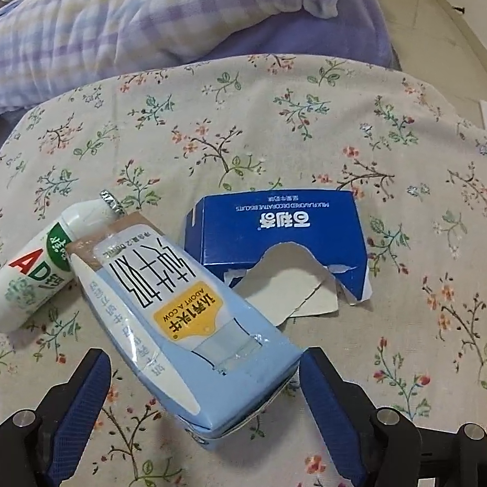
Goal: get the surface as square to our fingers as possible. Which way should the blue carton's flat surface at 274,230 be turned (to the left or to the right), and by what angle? Turn it 13° right.
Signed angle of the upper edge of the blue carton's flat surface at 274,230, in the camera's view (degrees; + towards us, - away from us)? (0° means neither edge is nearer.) -31
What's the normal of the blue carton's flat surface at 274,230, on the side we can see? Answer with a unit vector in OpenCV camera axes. x=-0.07, y=-0.48, z=-0.88
